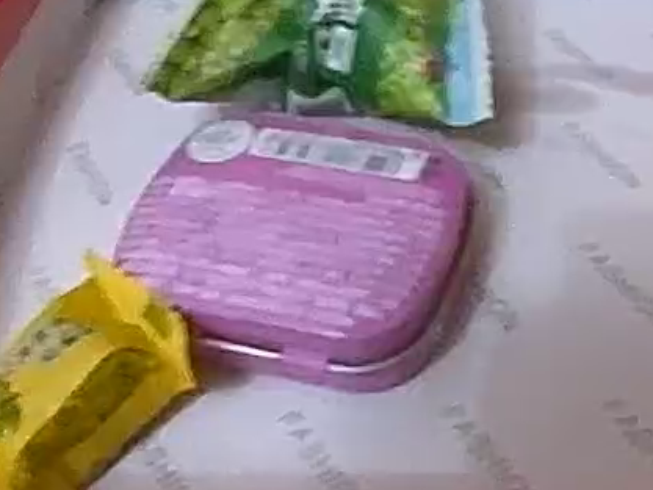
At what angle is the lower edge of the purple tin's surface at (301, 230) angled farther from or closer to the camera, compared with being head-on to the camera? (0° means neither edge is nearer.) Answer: 42° closer
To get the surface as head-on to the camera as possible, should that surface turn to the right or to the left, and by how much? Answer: Turn it 10° right
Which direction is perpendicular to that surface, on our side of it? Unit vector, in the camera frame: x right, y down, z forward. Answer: [-0.11, -0.65, -0.75]
